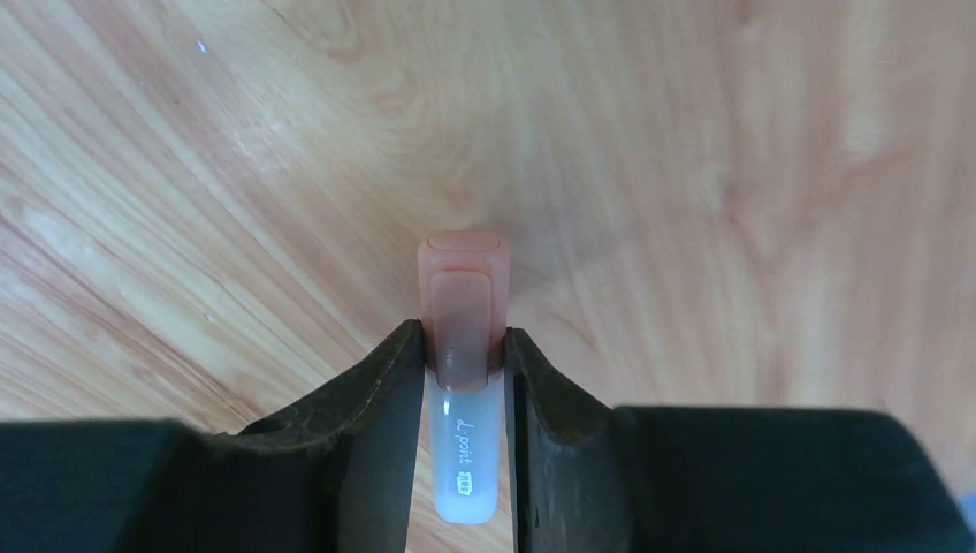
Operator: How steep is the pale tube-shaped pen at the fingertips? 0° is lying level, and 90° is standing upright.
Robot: 6 degrees
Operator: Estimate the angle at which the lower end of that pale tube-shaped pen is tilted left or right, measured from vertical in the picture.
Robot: 0 degrees
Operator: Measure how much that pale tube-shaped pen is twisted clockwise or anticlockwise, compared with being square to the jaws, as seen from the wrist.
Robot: 2 degrees clockwise
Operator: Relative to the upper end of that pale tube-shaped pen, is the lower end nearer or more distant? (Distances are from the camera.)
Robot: More distant
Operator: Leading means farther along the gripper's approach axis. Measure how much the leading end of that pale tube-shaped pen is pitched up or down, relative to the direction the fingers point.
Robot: 69 degrees up
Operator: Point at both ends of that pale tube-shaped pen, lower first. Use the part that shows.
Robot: (464, 523) and (466, 232)
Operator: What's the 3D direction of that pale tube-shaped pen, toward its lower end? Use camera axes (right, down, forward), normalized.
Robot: (-0.03, 0.87, 0.49)
